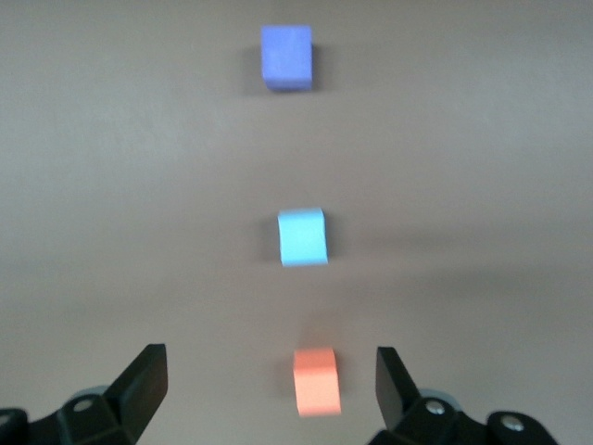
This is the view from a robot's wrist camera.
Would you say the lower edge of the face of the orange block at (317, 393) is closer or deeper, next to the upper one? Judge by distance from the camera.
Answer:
deeper
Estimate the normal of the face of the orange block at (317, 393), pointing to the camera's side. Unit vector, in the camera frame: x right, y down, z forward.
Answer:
[-0.02, 0.11, -0.99]
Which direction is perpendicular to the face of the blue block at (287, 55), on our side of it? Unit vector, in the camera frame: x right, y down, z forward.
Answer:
[-0.03, 0.17, -0.98]
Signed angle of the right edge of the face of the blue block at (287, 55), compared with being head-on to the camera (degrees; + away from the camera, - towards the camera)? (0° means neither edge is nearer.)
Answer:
-3
